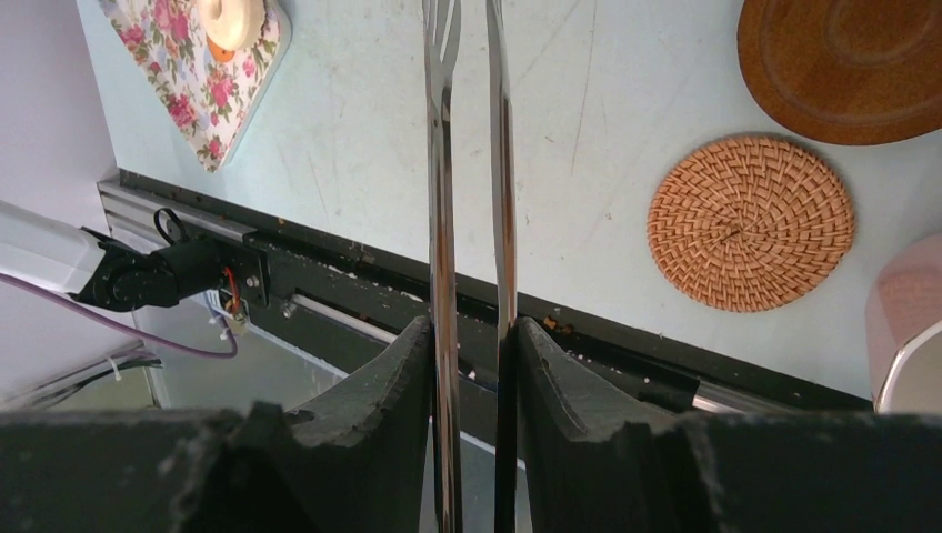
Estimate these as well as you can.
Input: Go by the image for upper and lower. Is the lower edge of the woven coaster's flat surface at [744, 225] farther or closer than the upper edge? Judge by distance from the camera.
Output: Farther
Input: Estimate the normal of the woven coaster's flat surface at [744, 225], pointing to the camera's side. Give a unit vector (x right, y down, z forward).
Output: (-0.55, 0.31, -0.78)
